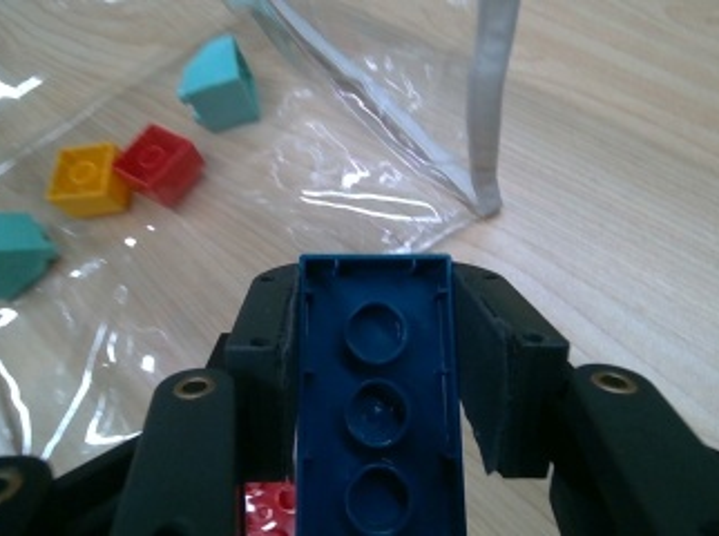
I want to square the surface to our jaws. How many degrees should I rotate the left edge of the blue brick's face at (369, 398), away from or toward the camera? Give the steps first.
Normal (right, down, forward): (0.03, -0.34, -0.94)
Line between the fingertips: (1.00, 0.01, 0.06)
Result: turn it toward the camera by 1 degree
